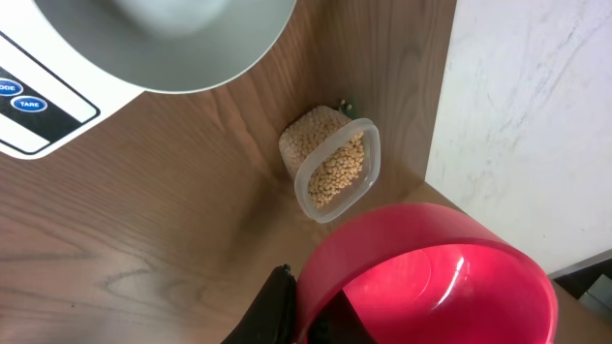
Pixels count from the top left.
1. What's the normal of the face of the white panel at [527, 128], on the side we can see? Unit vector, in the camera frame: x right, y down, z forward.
x=-0.75, y=0.65, z=-0.12
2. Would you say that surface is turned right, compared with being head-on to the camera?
No
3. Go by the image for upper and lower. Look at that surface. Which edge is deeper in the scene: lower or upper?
Lower
